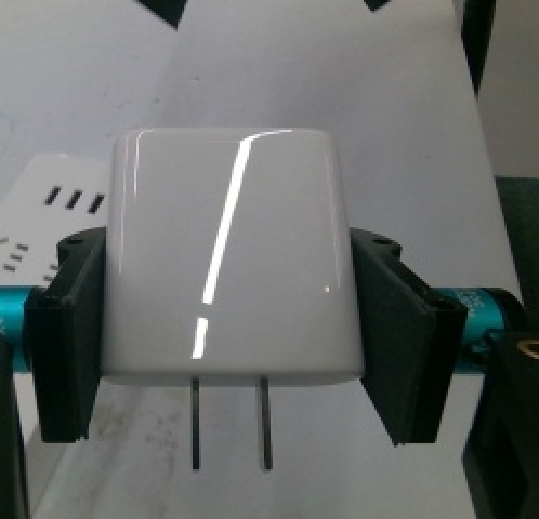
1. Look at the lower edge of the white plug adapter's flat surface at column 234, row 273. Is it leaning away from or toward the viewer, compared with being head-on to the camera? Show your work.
Normal (right, down, forward): (0.11, -0.23, -0.97)
Result: toward
